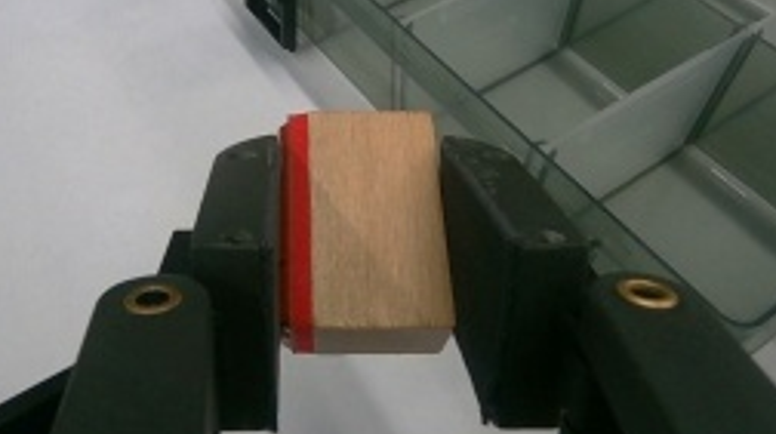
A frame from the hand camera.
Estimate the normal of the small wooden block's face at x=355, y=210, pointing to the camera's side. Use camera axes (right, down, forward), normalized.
(0.11, -0.30, -0.95)
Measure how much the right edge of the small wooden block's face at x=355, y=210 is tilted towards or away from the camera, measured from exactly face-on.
4° away
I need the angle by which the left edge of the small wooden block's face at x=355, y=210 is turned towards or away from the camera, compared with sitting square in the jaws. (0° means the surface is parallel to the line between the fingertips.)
0°
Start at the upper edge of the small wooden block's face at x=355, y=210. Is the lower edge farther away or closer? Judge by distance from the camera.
closer
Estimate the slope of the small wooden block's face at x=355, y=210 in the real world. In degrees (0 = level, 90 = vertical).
17°
